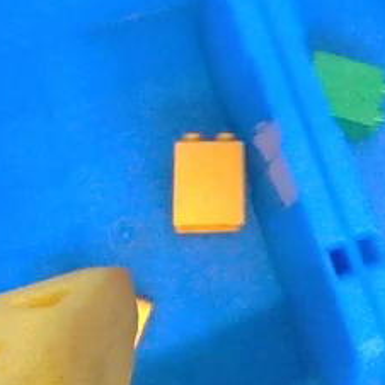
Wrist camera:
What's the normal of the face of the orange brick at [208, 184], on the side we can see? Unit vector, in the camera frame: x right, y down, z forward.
[-0.05, -0.10, -0.99]
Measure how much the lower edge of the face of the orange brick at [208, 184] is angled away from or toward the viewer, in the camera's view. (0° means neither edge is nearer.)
Toward the viewer by 6 degrees.
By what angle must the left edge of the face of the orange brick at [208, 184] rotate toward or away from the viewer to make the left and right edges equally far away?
Turn it toward the viewer by 1 degree.
